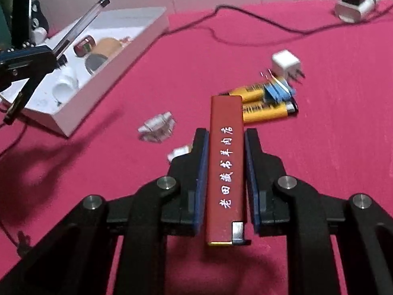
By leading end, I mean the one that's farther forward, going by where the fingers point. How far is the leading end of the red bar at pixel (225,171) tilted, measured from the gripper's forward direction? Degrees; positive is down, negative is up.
-26

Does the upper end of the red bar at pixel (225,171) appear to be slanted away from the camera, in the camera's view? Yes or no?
yes

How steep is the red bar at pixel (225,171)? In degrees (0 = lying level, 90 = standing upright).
5°

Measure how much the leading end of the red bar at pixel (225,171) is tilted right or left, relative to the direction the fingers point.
right by 1°

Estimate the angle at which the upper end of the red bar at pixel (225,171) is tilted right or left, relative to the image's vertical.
right by 1°

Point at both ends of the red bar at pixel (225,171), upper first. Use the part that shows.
(227,95) and (223,246)

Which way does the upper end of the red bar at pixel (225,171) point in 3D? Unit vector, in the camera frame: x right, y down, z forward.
[0.10, -0.85, 0.51]

